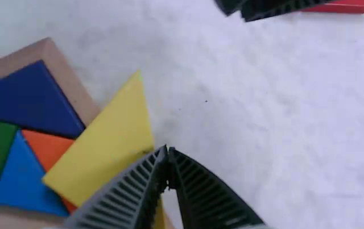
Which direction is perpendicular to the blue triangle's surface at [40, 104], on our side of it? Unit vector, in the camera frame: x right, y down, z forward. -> (0.18, -0.05, -0.98)
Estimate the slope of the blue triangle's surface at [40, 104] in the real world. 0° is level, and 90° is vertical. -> 3 deg
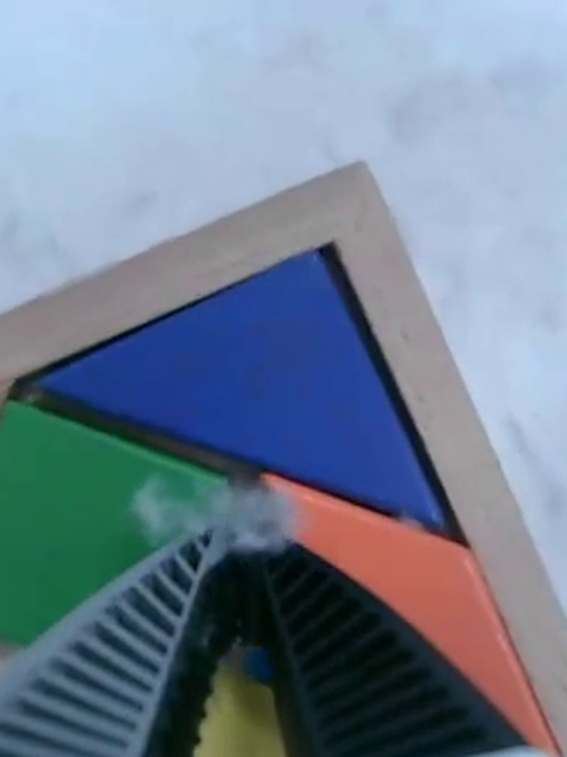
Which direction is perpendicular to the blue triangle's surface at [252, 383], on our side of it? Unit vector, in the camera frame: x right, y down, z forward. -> (0.06, 0.06, -1.00)
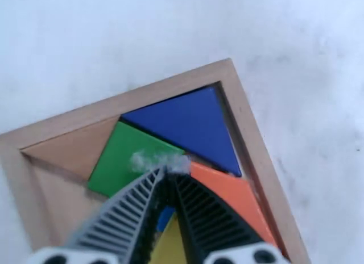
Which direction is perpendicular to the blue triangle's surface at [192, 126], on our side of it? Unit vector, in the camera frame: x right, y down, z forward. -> (0.09, 0.01, -1.00)
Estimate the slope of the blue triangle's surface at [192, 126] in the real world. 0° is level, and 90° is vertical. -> 3 deg
